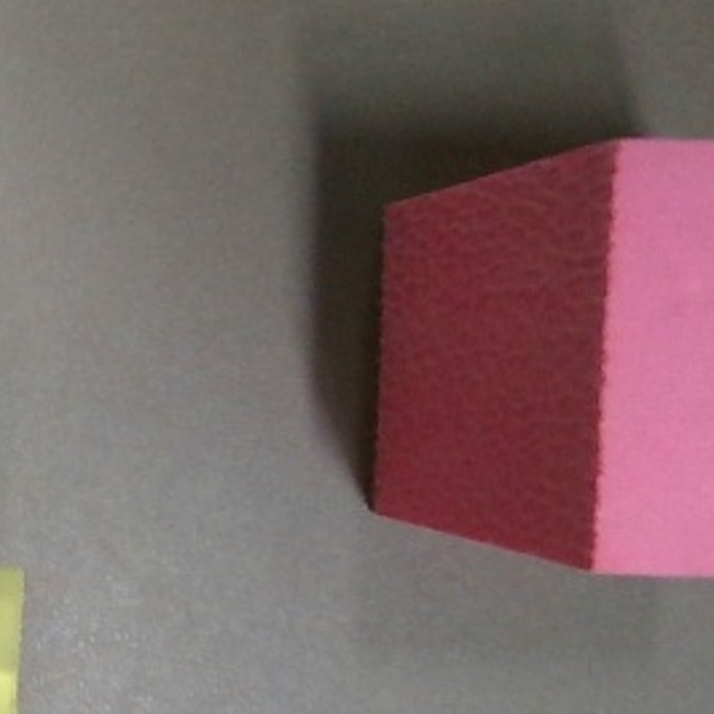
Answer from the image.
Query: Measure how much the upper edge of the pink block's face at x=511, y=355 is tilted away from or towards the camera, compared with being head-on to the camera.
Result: away by 3°
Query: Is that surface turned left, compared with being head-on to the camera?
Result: yes
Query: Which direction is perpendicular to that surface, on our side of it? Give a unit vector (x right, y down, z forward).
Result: [-0.89, -0.03, -0.46]
